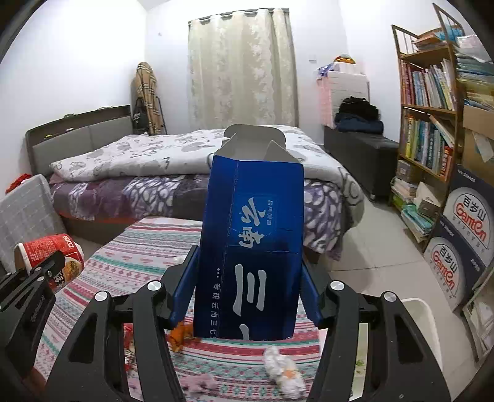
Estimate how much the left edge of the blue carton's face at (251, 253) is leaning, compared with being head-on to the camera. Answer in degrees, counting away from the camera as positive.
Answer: -1
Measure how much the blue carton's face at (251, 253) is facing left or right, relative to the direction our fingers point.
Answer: Left by 1 deg.
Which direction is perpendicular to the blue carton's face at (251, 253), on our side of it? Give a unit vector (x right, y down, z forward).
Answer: (-0.01, -0.26, -0.97)
